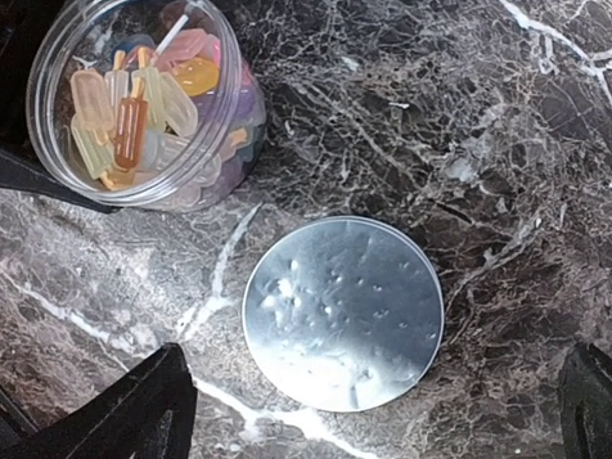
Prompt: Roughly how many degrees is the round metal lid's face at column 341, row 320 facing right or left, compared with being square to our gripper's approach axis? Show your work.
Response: Normal (right, down, forward): x=-0.11, y=0.00, z=-0.99
Fingers: x=0.14, y=-0.58, z=0.80
Result: Right by 4 degrees

